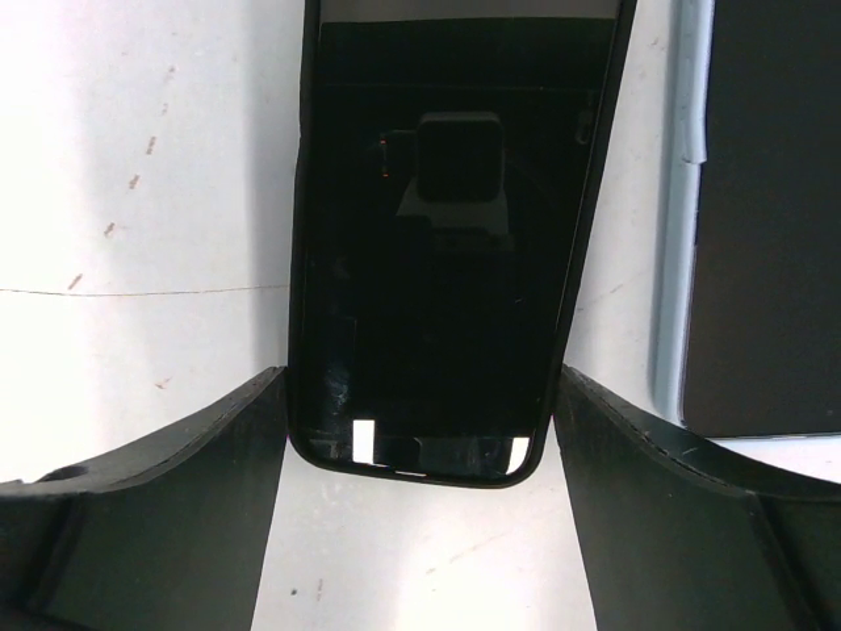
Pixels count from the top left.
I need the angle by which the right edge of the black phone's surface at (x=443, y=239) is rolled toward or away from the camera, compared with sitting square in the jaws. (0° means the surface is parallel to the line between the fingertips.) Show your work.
Normal (right, down, forward): (-0.01, 0.27, -0.96)
Line between the fingertips: (1.00, -0.01, -0.02)
Result: 0 deg.

